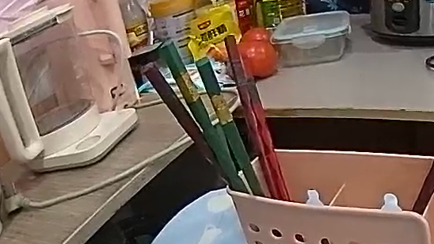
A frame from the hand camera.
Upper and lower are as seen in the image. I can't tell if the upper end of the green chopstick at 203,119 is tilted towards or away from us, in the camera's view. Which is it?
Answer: towards us
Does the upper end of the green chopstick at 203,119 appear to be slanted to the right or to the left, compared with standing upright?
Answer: to the left
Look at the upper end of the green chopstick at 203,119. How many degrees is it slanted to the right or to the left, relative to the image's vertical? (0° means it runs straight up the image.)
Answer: to the left by 28 degrees
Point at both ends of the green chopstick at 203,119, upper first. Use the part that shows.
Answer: 164,43 and 244,194
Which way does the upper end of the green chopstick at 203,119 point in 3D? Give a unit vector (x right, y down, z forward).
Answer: (-0.46, -0.83, -0.31)
